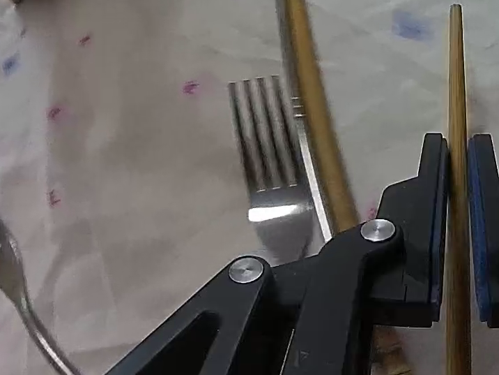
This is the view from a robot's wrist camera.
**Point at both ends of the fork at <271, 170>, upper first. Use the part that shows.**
<254, 77> and <294, 261>

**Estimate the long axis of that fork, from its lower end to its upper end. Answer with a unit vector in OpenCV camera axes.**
x=-0.17, y=-0.94, z=0.28

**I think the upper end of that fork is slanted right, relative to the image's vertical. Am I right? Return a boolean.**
False

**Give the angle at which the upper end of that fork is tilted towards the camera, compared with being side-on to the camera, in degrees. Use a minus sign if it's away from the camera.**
-19

